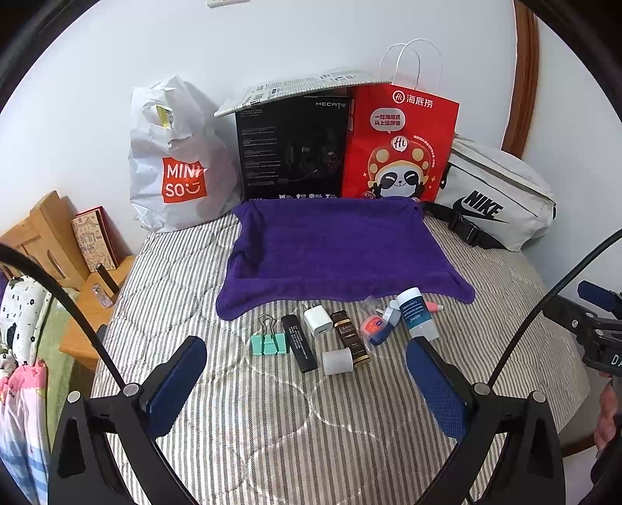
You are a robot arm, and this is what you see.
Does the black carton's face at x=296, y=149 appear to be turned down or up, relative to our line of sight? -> down
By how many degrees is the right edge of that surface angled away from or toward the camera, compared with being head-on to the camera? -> away by 4°
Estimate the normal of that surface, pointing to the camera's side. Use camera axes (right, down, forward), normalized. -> (0.11, 0.67, -0.73)
